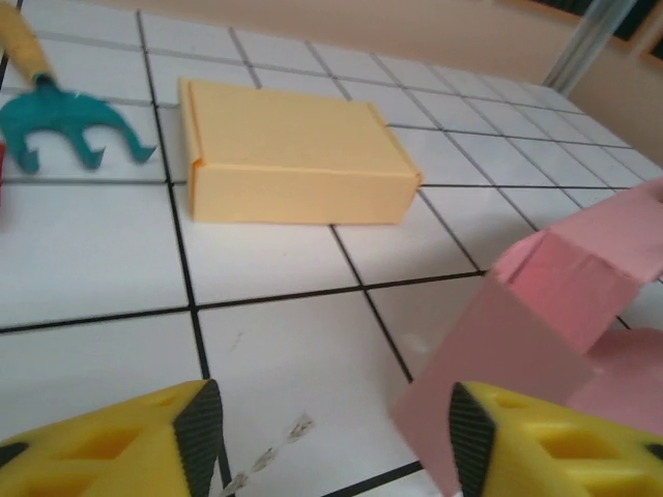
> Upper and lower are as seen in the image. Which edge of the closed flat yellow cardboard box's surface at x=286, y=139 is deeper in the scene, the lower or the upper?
the upper edge
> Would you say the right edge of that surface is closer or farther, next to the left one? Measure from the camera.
farther
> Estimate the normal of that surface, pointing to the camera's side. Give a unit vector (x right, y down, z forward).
(0.29, -0.68, -0.67)
